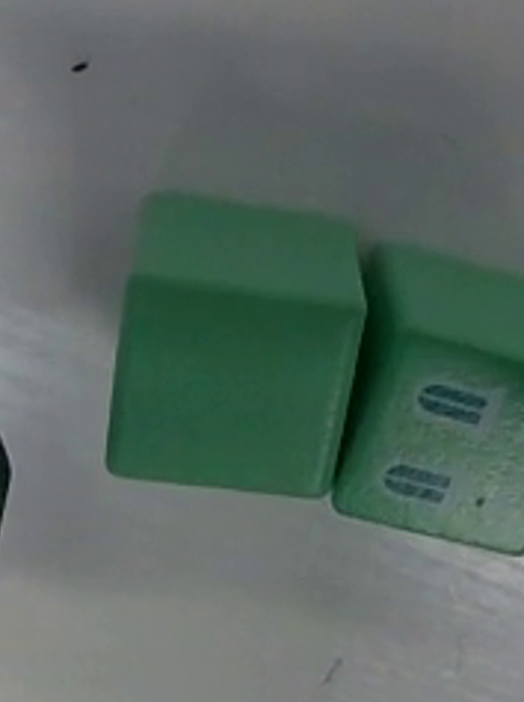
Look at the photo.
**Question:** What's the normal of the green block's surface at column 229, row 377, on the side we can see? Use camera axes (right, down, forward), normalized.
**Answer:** [0.04, 0.44, -0.90]

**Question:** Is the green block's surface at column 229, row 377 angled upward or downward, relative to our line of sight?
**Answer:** down

